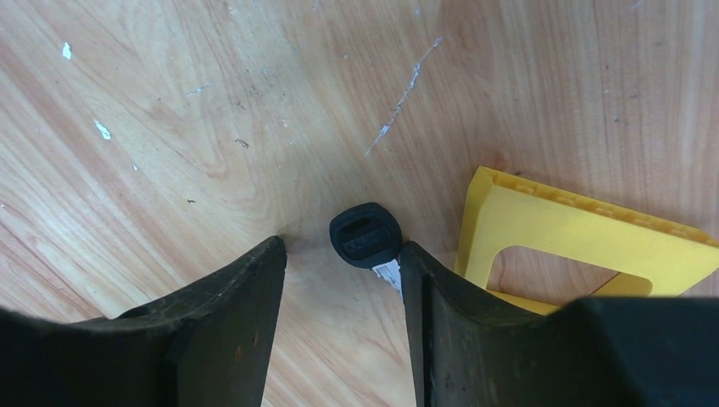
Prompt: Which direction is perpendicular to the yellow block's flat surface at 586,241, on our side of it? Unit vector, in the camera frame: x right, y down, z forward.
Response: [0.00, 0.51, -0.86]

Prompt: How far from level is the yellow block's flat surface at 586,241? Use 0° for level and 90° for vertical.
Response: 1°

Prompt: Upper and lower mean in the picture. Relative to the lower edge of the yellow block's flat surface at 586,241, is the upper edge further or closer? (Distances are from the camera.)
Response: closer

